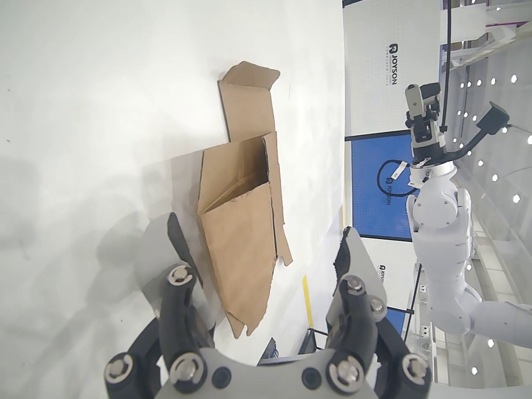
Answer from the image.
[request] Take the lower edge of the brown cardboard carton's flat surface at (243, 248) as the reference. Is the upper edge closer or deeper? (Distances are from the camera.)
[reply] Closer.
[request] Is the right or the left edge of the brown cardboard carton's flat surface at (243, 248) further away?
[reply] Right.
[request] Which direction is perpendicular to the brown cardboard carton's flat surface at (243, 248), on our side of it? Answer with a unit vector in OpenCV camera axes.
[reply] (0.86, 0.09, -0.51)
